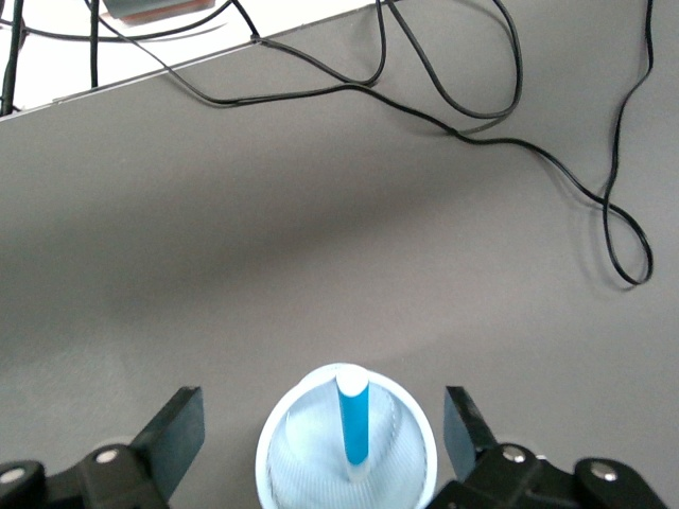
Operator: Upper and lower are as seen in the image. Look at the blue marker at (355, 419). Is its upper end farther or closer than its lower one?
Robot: closer
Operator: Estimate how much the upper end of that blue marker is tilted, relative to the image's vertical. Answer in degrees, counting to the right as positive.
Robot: -3
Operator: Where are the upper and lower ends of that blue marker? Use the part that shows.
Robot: (352, 365) and (359, 479)
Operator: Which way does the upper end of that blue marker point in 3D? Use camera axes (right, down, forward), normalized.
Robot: x=-0.05, y=-0.72, z=-0.69
